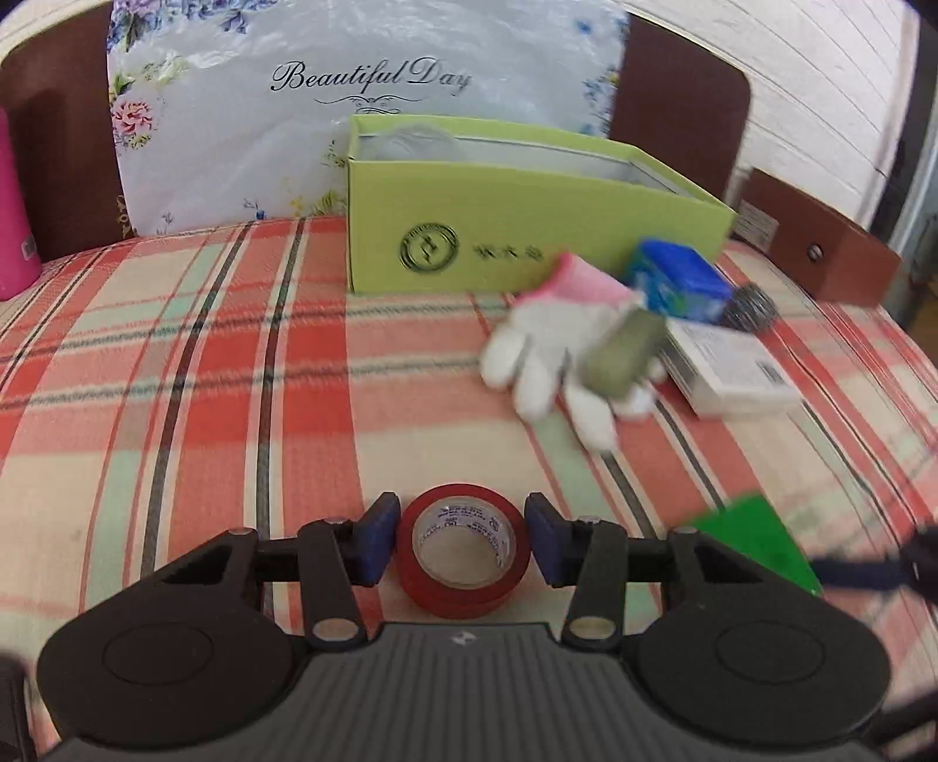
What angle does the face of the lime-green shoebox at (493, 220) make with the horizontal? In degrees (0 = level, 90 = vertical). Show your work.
Normal (right, down, forward): [0.21, 0.71, -0.67]
Up: [0.14, -0.72, -0.68]
Result: 89°
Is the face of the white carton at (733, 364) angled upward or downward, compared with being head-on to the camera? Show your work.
Normal (right, down, forward): [0.24, -0.69, -0.68]
Result: Upward
